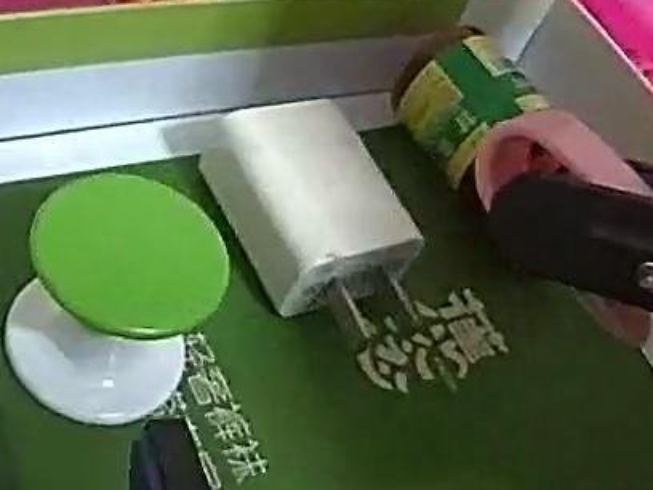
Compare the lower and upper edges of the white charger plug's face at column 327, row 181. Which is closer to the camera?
The lower edge

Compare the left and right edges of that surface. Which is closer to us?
The left edge

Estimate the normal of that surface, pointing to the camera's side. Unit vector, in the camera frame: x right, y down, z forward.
x=0.40, y=-0.58, z=-0.71

